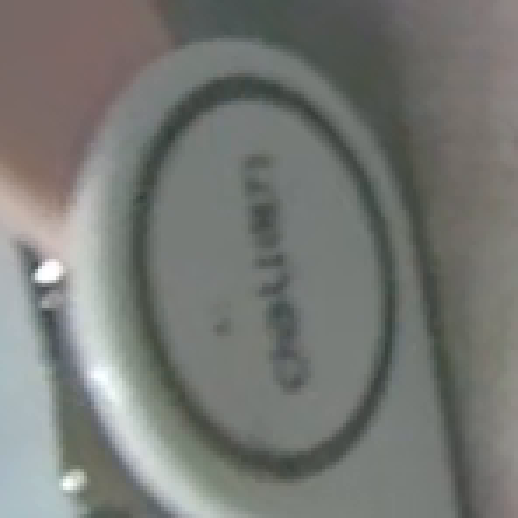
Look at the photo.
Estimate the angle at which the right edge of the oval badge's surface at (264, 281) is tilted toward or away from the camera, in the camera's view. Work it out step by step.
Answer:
Normal (right, down, forward): x=0.74, y=-0.21, z=-0.64
Result: Away by 49 degrees
